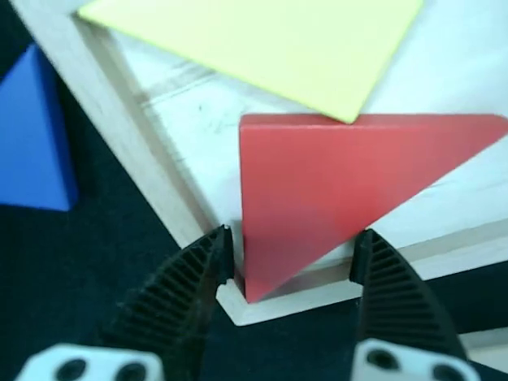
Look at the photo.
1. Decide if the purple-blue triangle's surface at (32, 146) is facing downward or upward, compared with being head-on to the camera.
downward
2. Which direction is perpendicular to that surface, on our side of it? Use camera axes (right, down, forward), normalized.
x=-0.01, y=0.53, z=-0.85
